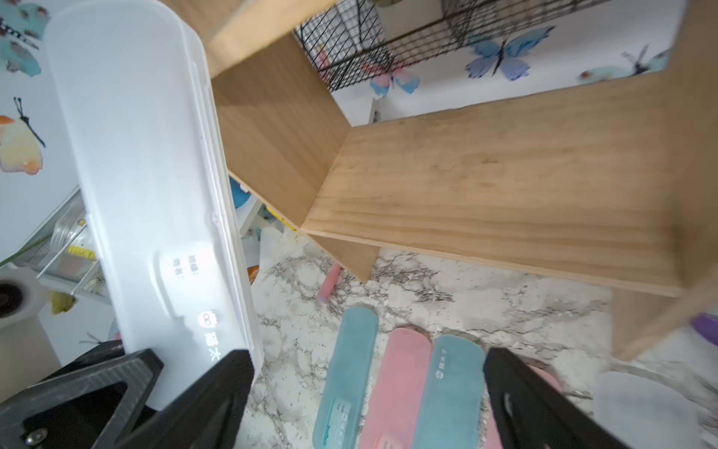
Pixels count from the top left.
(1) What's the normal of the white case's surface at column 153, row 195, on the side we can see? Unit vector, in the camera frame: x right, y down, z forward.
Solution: x=0.11, y=0.09, z=-0.99
